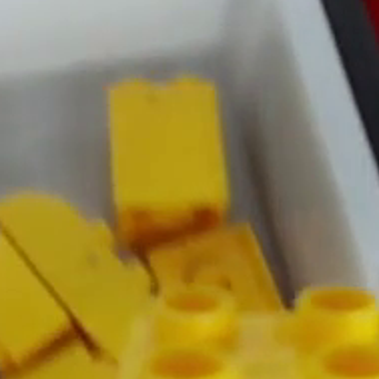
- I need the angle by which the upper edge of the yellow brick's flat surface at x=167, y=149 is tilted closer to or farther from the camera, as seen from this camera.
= 26° farther from the camera.
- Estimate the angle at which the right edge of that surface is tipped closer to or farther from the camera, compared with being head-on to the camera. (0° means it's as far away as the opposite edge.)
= 2° closer to the camera.
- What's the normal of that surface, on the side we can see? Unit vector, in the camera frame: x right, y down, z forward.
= [-0.01, -0.40, -0.92]
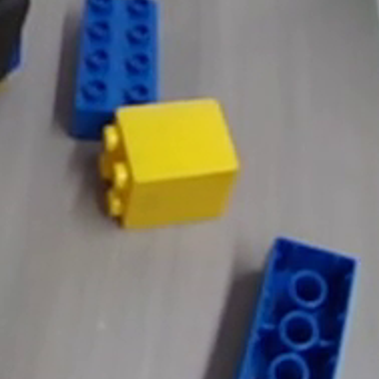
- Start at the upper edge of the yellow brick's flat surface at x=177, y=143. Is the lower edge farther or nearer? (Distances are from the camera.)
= Nearer.
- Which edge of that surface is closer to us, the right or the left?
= The left edge.
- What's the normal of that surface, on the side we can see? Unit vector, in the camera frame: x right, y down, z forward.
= [0.18, -0.52, -0.84]
